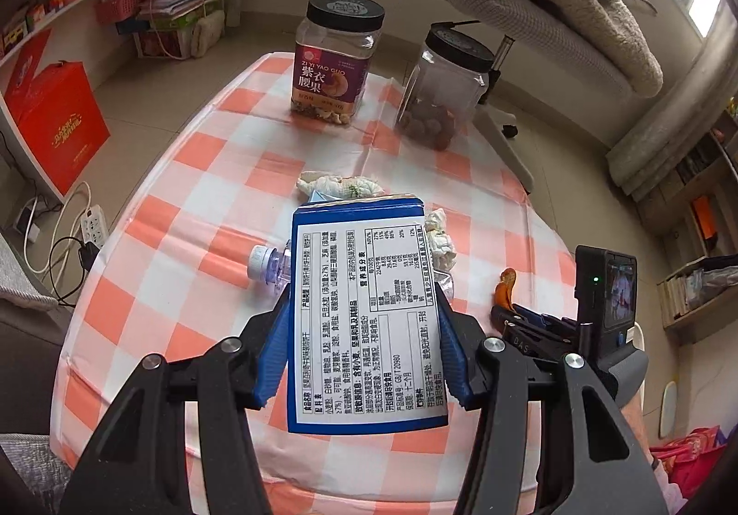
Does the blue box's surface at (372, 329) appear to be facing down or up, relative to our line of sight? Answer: Up.
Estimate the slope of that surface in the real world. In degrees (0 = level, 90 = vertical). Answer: 14 degrees.
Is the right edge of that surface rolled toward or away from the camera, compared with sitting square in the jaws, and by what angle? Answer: Toward the camera by 3 degrees.
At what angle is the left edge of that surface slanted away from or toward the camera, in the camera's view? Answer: 0 degrees.
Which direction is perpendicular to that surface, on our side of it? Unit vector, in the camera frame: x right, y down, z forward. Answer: (-0.02, -0.40, -0.92)
